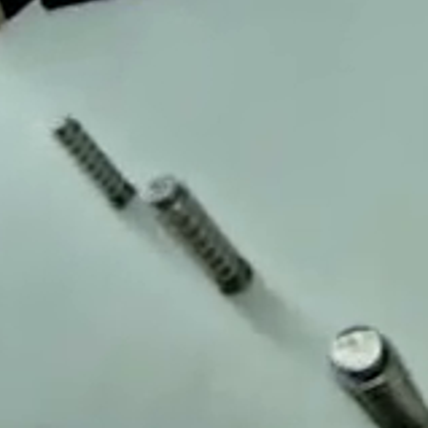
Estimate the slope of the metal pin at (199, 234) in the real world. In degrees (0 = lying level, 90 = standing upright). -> 88°
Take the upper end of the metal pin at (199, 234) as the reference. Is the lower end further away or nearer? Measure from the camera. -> further away
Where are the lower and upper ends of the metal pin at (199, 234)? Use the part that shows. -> (245, 287) and (154, 180)
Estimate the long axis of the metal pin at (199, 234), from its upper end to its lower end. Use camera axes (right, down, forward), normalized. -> (0.48, 0.61, 0.63)
